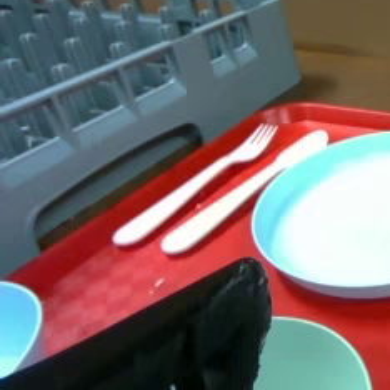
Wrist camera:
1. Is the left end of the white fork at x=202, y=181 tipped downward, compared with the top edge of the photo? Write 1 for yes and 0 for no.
1
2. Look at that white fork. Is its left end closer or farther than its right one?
Closer.
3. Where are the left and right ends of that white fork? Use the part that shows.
x=115, y=243 and x=276, y=127
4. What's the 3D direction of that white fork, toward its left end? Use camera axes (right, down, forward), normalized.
(-0.66, 0.54, -0.53)
